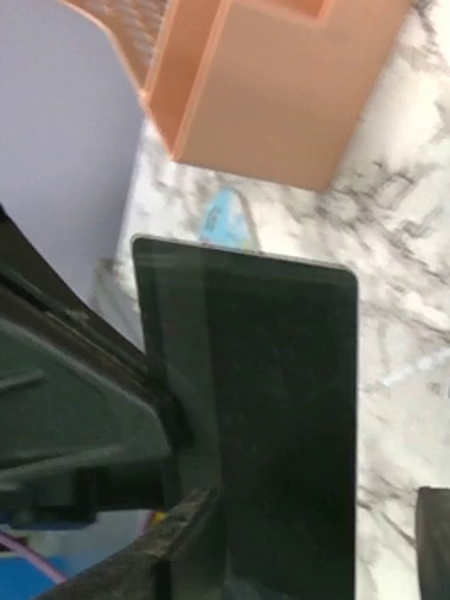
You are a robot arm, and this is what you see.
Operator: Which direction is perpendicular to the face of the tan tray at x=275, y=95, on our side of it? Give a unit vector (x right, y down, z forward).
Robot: [0.32, 0.62, -0.72]
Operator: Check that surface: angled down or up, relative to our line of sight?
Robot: Down.
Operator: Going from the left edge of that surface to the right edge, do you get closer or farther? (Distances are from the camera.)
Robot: Farther.
